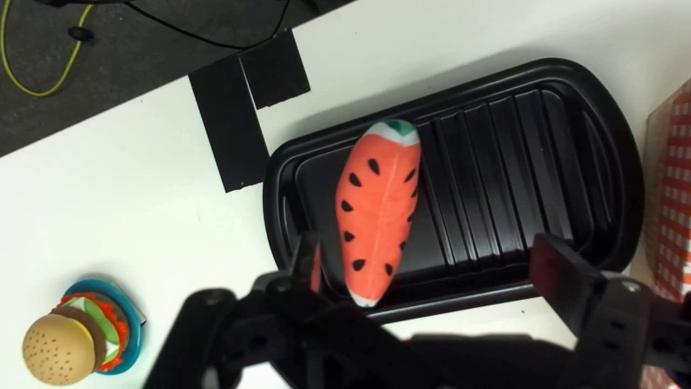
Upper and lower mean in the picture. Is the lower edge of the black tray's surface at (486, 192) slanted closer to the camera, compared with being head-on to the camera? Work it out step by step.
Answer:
Normal (right, down, forward): x=-0.25, y=0.16, z=-0.95
Result: No.
